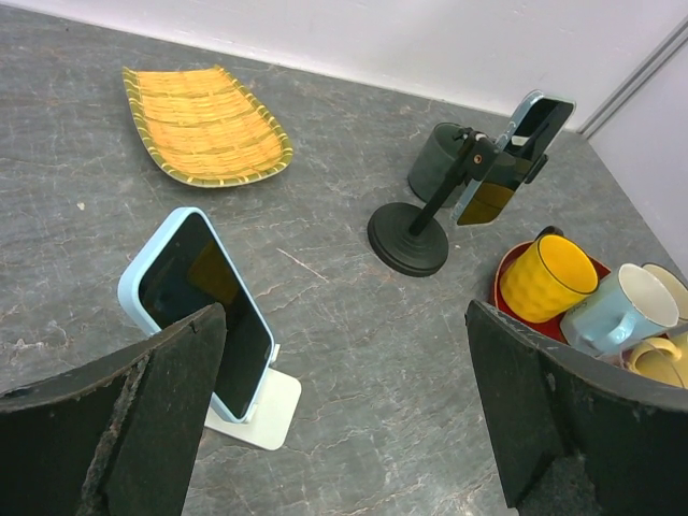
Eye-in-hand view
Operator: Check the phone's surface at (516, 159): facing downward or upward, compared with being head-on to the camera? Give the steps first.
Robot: Normal (right, down, forward): x=0.46, y=0.69, z=-0.56
Result: Down
